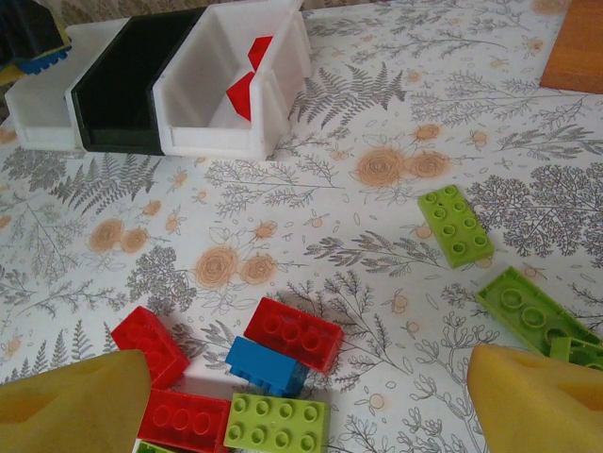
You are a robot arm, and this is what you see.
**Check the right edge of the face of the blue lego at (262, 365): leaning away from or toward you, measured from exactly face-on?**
Toward me

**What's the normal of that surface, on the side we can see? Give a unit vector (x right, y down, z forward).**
x=-0.27, y=-0.49, z=-0.83

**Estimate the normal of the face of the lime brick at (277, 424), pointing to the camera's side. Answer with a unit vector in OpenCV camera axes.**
x=-0.27, y=-0.49, z=-0.83

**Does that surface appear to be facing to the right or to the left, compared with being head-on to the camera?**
To the left

